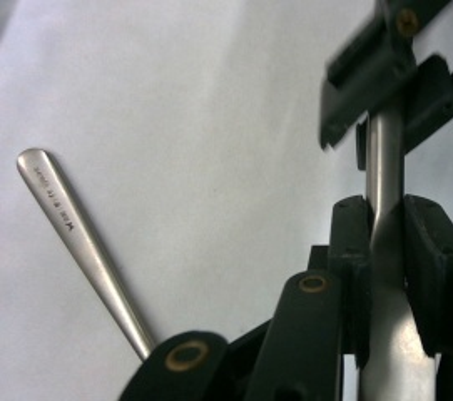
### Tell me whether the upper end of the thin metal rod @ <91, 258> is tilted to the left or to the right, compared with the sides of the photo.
left

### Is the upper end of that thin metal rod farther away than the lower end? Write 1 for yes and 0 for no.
1

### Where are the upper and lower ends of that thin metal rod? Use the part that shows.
<24, 150> and <150, 355>

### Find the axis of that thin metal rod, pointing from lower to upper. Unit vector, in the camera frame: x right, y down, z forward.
[-0.50, -0.85, 0.19]

